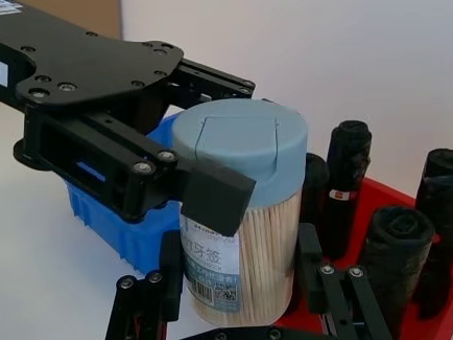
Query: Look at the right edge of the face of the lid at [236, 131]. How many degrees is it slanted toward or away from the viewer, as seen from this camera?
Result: Away from the viewer by 5°
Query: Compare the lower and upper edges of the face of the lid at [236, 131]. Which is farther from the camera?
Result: The upper edge
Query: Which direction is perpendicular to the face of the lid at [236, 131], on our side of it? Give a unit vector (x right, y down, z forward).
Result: [0.03, -0.83, -0.55]
